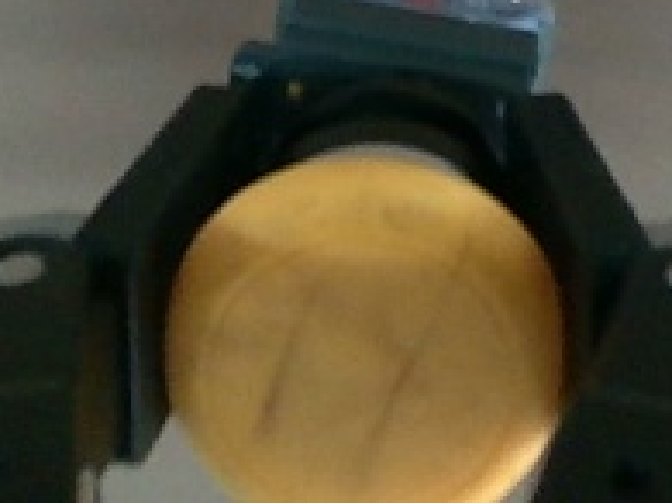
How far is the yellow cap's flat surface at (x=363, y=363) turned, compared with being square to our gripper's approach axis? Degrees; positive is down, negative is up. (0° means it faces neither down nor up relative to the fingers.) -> -5
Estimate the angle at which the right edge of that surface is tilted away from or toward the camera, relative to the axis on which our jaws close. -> away from the camera by 2 degrees
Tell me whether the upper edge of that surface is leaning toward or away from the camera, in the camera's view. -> toward the camera
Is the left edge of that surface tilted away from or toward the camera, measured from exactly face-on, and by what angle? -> away from the camera by 2 degrees
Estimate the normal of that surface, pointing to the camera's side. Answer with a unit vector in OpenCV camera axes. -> (-0.06, 0.42, -0.90)
